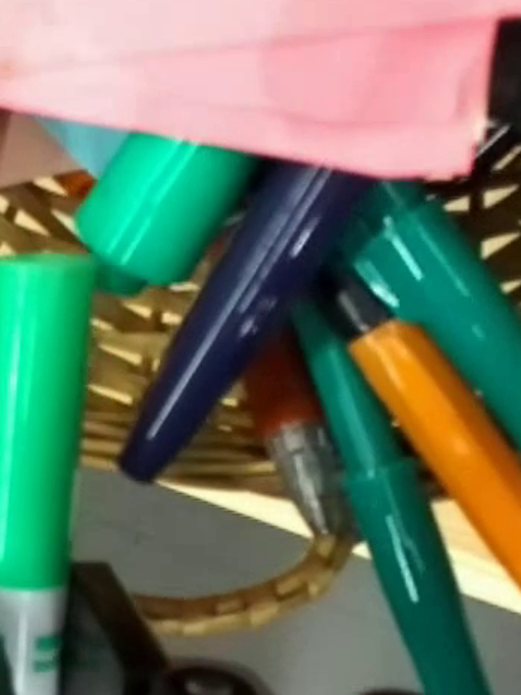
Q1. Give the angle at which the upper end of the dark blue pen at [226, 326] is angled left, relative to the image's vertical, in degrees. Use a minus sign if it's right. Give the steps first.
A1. Ends: upper [332, 160]; lower [130, 476]
Result: -33

